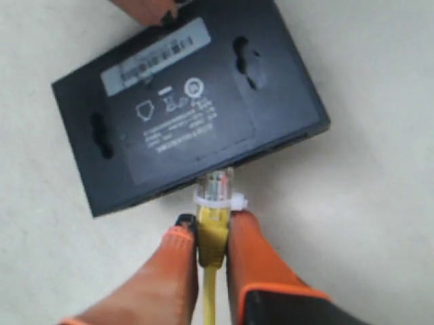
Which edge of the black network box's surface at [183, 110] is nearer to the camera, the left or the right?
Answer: The right edge.
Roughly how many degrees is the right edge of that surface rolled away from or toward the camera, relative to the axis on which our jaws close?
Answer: Toward the camera by 18 degrees.
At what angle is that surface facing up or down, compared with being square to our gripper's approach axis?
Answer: Up by 18 degrees.
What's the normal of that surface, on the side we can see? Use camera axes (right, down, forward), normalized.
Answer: x=-0.29, y=0.07, z=-0.95
